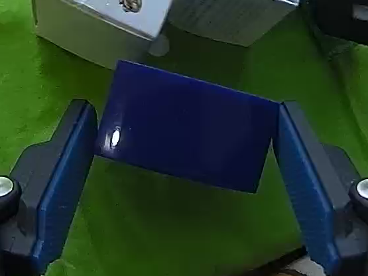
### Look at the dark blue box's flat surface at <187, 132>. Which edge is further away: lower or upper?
The lower edge.

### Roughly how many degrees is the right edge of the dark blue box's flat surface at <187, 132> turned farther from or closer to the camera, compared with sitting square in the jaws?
6° farther from the camera.

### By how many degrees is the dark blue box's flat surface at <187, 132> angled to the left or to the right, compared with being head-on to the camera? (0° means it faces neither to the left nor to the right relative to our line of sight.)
8° to the right.

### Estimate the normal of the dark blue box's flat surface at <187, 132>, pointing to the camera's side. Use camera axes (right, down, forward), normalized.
[0.12, 0.16, -0.98]

